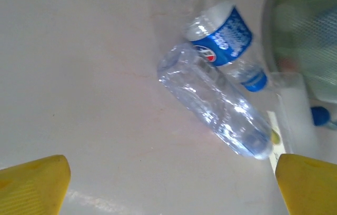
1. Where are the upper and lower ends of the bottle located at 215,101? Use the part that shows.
167,53 and 267,156
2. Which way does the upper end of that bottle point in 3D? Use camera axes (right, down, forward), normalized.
[-0.66, -0.57, -0.49]
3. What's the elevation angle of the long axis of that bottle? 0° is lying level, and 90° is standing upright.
4°
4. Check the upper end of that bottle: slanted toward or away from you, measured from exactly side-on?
toward
